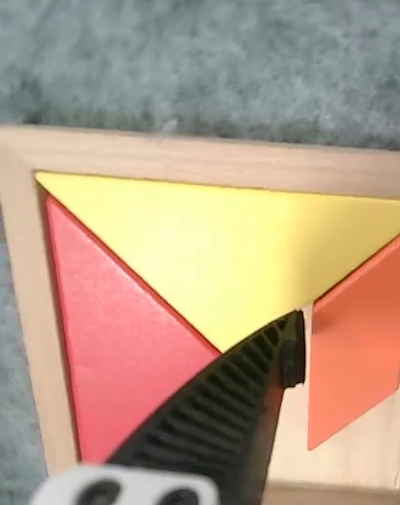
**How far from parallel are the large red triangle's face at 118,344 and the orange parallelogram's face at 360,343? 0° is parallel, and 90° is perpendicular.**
2 deg

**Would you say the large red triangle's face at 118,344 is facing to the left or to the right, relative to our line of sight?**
to the left

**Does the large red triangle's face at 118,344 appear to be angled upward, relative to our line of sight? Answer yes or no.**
no

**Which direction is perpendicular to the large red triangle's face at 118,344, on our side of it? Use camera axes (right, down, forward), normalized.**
x=-0.31, y=0.36, z=-0.88

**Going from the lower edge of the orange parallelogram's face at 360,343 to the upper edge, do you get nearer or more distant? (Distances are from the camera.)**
nearer

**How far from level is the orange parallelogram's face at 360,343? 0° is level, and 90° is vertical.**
2 deg

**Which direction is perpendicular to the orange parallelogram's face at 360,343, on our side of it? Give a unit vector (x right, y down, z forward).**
x=-0.28, y=0.38, z=-0.88

